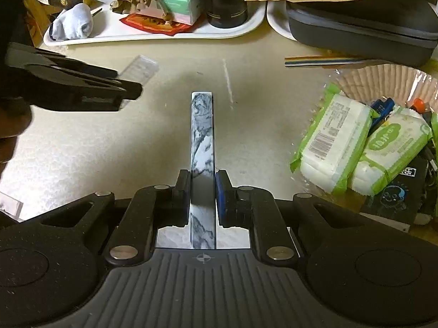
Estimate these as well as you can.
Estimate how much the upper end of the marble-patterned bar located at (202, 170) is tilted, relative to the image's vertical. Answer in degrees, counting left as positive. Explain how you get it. Ends: upper (202, 91); lower (202, 249)
Result: 0
